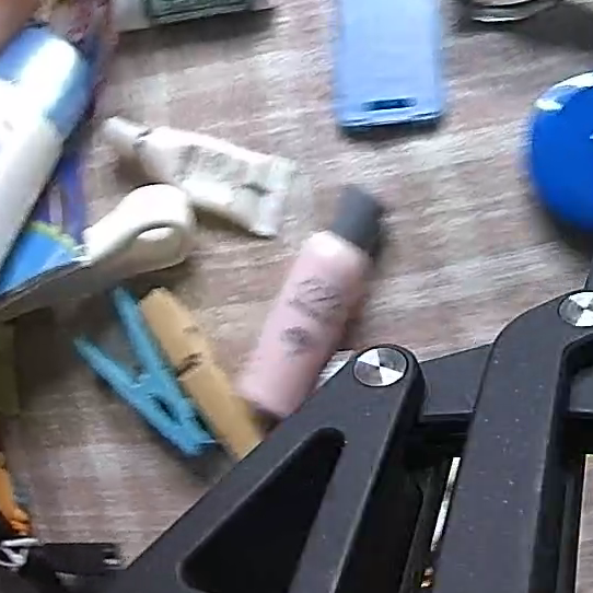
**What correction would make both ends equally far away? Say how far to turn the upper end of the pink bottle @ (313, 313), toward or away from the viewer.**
0°

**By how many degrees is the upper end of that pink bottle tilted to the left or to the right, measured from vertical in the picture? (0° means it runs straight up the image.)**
29° right

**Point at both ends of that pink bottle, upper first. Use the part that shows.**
(380, 198) and (254, 429)

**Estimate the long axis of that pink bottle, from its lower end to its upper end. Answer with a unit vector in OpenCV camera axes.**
x=0.53, y=-0.85, z=0.00

